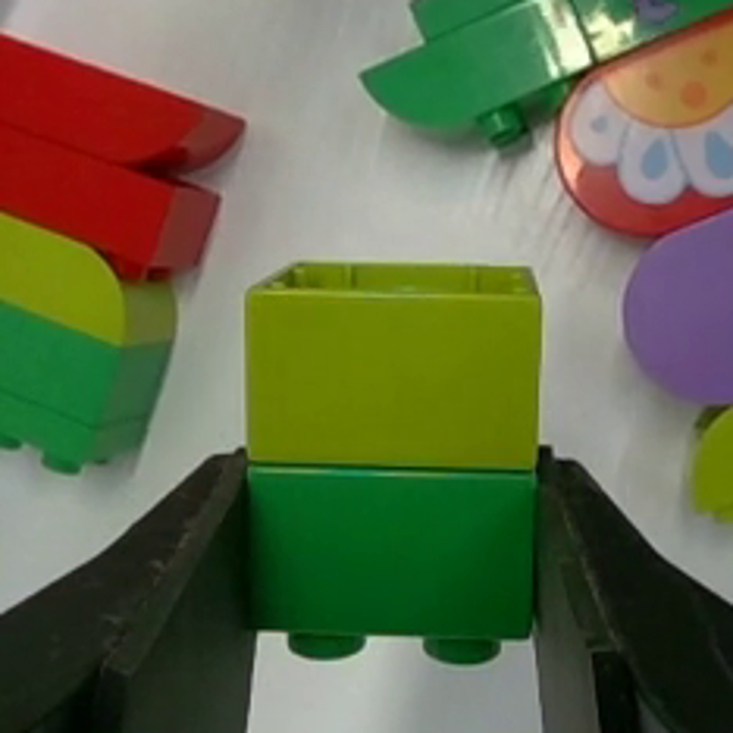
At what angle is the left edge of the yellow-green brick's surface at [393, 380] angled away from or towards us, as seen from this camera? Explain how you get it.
Normal (right, down, forward): x=-0.10, y=0.16, z=-0.98
Result: Away from us by 5°.
